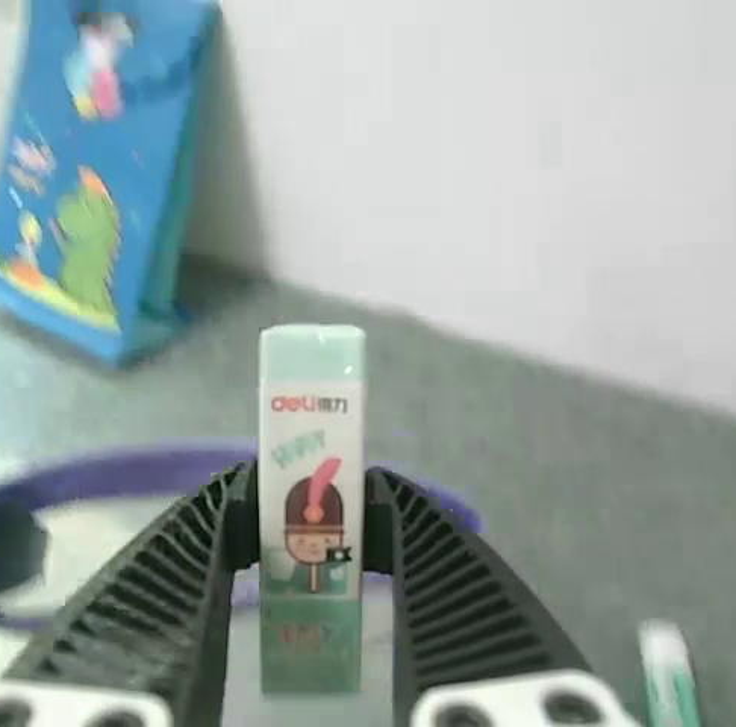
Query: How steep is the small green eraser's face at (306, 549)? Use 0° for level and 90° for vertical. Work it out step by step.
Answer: Normal (right, down, forward): x=-0.09, y=0.13, z=-0.99
Up: x=-0.08, y=-0.76, z=-0.65
Result: 57°
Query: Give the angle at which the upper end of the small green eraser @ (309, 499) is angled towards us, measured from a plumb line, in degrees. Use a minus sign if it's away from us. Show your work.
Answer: Ends: upper (308, 324); lower (309, 693)
Axis, lower to upper (right, down, forward): x=0.01, y=-0.99, z=-0.14
Up: x=-0.08, y=-0.76, z=-0.65
Result: -31
